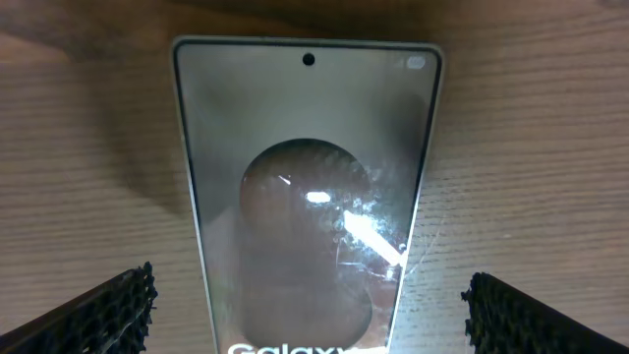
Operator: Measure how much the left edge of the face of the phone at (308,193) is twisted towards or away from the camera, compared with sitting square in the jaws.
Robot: 2 degrees towards the camera
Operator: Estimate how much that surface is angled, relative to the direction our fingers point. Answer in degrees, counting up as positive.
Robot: 2
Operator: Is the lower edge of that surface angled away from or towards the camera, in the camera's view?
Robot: away from the camera
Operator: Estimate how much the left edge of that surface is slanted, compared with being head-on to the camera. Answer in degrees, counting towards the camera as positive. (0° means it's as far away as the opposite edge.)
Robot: 1
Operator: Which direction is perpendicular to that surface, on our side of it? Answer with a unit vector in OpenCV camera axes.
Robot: [0.03, 0.41, -0.91]
